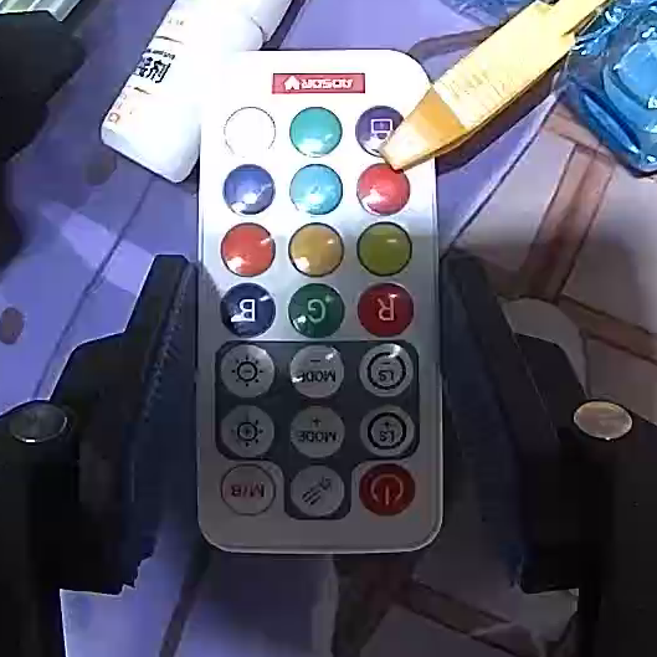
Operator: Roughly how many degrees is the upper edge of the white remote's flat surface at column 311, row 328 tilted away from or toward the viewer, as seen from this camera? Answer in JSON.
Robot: {"direction": "away", "degrees": 1}
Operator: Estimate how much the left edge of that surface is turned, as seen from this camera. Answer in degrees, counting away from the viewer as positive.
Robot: 3
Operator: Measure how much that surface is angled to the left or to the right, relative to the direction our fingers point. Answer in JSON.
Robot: {"direction": "left", "degrees": 3}
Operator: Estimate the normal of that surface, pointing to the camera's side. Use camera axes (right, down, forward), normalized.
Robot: x=-0.03, y=-0.01, z=-1.00
